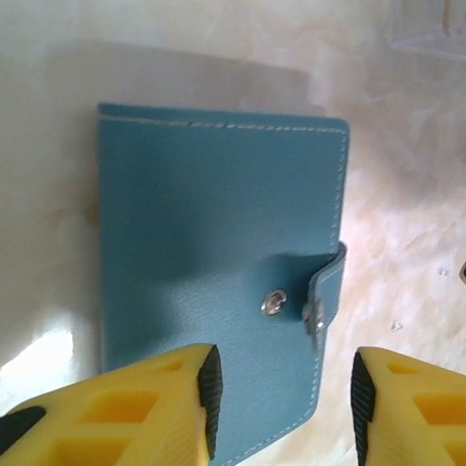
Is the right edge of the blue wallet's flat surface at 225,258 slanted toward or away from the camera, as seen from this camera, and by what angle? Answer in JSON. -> {"direction": "away", "degrees": 35}
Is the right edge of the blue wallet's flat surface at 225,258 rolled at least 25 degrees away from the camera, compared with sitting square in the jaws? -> Yes
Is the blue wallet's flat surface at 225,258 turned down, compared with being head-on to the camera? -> Yes
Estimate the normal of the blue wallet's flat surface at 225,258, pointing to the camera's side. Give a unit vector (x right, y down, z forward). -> [0.56, 0.28, -0.78]
